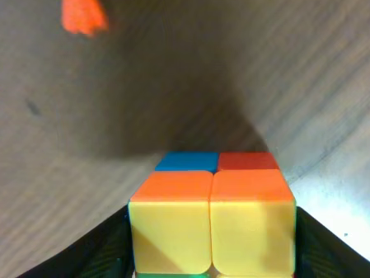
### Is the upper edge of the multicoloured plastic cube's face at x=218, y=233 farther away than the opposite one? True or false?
false

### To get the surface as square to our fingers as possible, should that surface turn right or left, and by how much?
turn it 3° right

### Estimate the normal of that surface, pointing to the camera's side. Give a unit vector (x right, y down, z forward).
x=-0.16, y=0.19, z=-0.97

